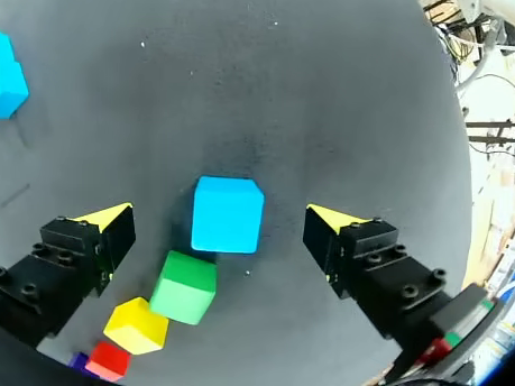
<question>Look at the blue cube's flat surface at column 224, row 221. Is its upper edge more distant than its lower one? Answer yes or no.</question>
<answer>No.</answer>
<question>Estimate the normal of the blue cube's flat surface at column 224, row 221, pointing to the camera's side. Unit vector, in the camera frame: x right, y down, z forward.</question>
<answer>[0.16, 0.24, -0.96]</answer>
